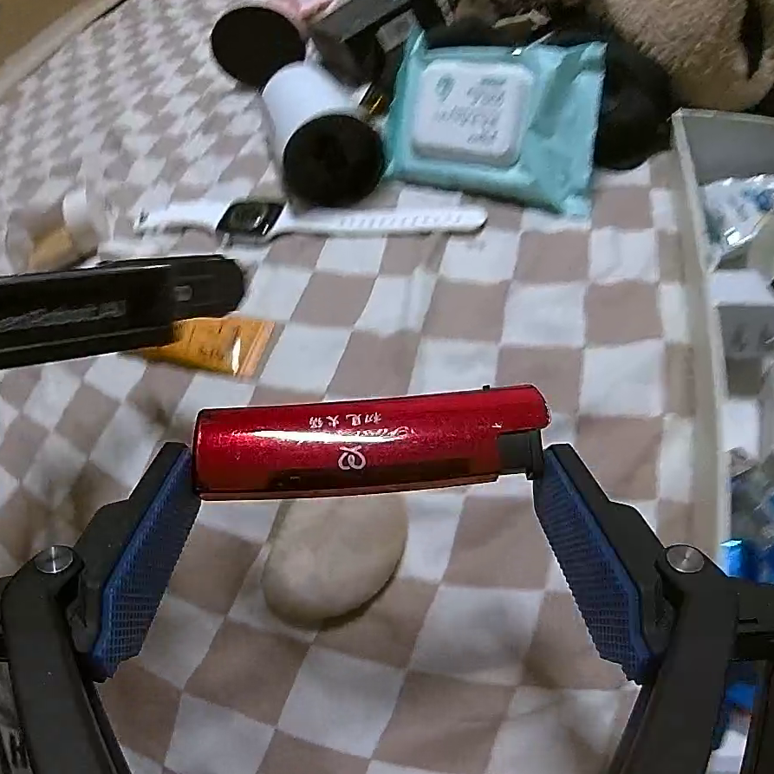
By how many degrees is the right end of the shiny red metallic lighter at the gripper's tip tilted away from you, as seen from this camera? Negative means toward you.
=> 1
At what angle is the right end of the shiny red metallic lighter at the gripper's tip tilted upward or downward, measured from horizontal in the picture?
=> 6° upward
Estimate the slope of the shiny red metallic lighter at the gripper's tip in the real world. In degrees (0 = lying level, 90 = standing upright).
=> 11°
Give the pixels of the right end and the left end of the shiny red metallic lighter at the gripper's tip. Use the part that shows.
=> (x=550, y=426) and (x=191, y=461)
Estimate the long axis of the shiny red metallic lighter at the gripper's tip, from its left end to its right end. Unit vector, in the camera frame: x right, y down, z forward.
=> (0.99, -0.10, 0.05)
